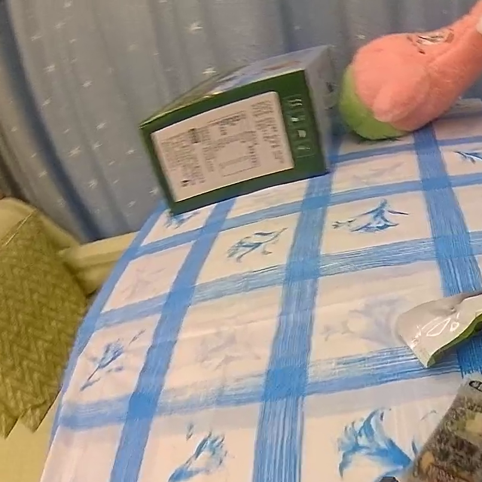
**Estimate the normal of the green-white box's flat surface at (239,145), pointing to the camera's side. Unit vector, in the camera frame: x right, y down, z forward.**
[-0.22, 0.49, -0.84]

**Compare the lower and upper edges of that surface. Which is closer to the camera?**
Upper.

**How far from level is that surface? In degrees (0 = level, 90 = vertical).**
86°.

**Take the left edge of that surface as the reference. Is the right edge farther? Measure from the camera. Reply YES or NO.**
NO

